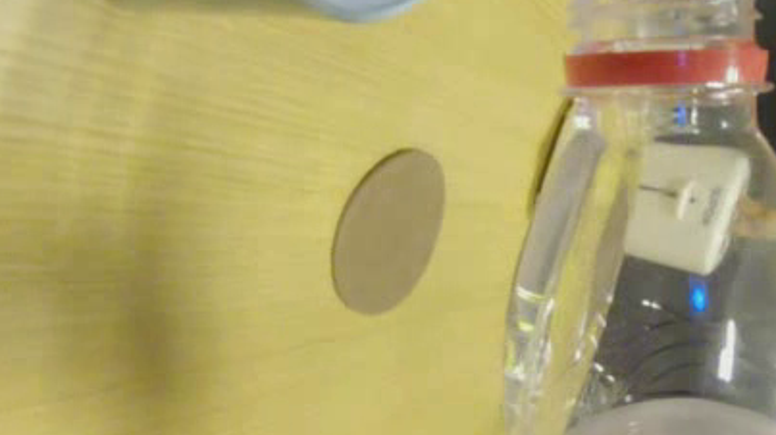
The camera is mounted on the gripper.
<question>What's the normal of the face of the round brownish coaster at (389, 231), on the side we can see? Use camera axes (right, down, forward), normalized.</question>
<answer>(0.80, 0.26, -0.55)</answer>
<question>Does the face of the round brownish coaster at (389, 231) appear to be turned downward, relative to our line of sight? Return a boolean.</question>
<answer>true</answer>
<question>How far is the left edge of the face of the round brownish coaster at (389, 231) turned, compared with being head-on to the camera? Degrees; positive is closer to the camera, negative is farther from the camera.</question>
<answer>56</answer>
